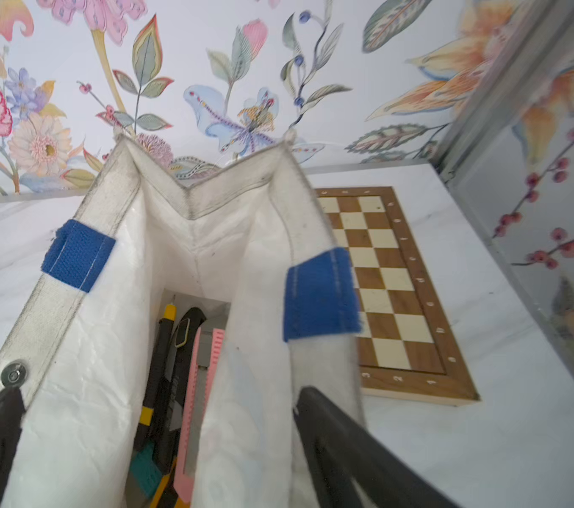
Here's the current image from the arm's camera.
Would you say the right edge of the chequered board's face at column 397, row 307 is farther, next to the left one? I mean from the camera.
Yes.
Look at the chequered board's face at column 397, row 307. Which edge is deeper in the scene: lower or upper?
The upper edge.
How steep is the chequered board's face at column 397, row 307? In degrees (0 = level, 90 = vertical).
1°.
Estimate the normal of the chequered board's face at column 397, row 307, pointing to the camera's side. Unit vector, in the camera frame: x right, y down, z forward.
(0.15, -0.54, -0.83)
